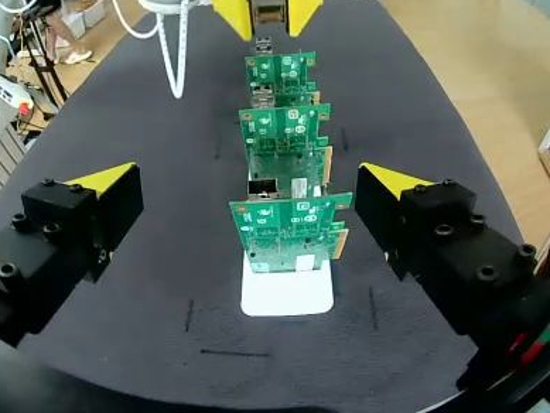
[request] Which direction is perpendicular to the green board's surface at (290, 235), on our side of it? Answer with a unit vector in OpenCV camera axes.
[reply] x=0.02, y=0.84, z=-0.54
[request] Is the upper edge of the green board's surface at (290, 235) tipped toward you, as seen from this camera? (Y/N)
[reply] Y
